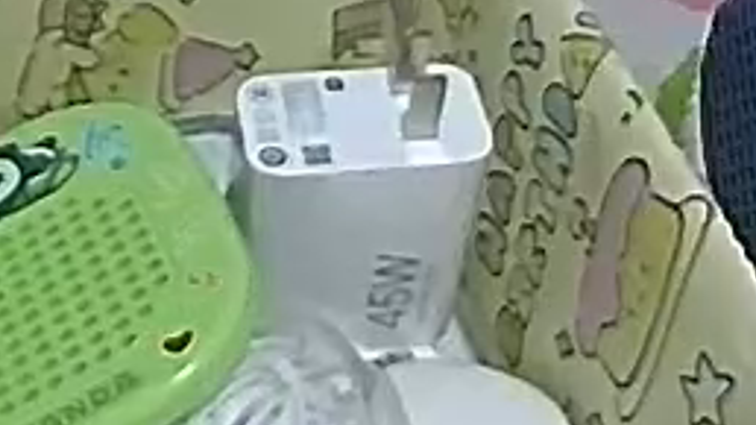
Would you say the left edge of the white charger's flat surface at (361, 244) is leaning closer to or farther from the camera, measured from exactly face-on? closer
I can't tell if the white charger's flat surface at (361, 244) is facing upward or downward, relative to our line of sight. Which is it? down
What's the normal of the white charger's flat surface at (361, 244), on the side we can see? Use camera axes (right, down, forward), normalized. (0.17, 0.73, -0.66)
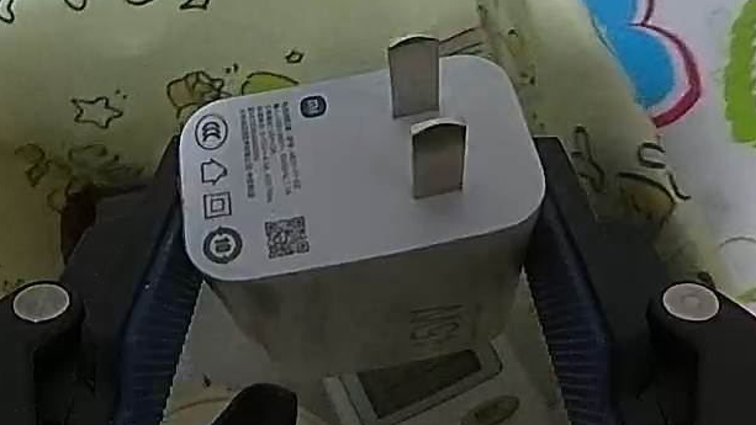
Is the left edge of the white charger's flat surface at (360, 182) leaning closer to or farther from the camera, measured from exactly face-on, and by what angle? 5° farther
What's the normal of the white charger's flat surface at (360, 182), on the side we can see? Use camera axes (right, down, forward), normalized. (-0.06, -0.37, -0.93)
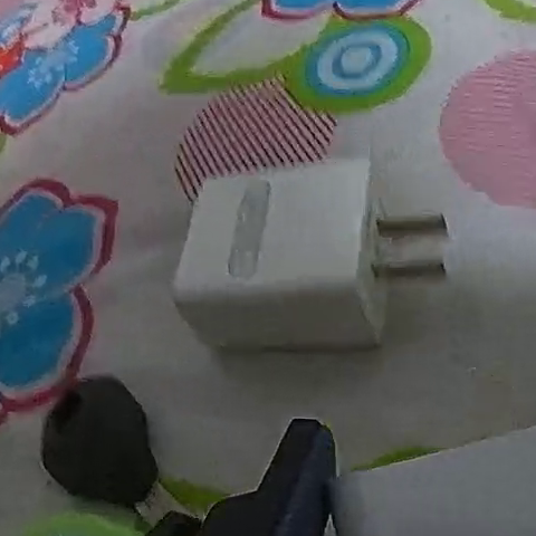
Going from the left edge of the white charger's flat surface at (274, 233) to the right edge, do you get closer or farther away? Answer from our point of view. closer
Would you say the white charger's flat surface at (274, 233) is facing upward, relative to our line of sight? yes
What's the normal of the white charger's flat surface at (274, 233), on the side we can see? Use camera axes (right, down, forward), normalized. (-0.36, -0.52, -0.77)
